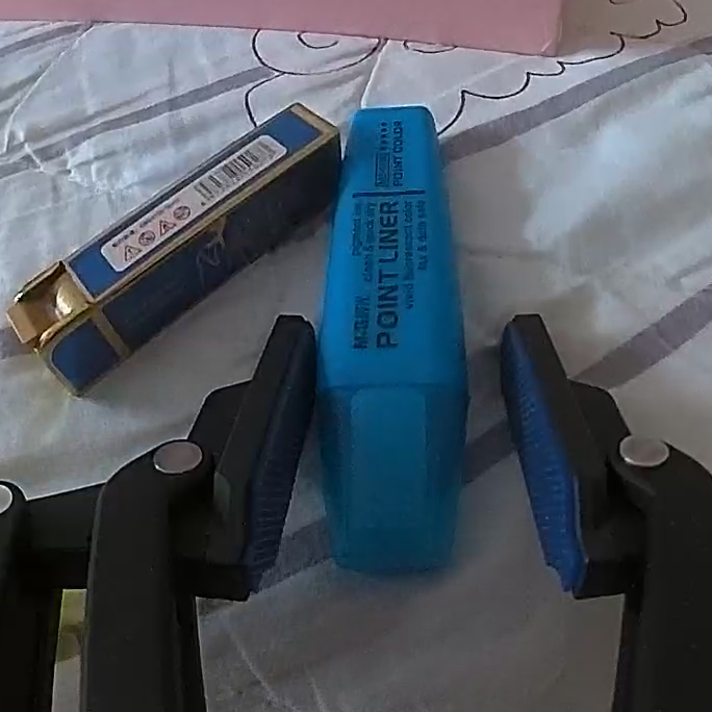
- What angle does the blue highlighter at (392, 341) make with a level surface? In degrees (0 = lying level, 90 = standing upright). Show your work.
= Ends: lower (393, 575); upper (391, 105)
Axis, upper to lower (right, down, forward): x=-0.03, y=0.86, z=-0.51
Up: x=-0.07, y=-0.49, z=-0.87
Result: 2 degrees
